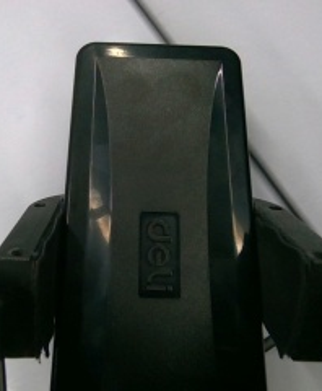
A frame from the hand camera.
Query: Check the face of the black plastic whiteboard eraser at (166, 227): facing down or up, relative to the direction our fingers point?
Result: up
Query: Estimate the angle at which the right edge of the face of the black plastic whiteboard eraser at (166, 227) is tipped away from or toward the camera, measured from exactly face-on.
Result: 7 degrees away
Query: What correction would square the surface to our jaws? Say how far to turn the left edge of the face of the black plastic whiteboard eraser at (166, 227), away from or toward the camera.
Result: turn it 1 degree toward the camera
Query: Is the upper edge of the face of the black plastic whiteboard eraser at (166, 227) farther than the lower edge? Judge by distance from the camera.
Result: yes
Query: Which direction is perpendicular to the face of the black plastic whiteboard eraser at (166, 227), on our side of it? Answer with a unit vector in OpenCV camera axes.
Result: x=0.10, y=-0.30, z=-0.95
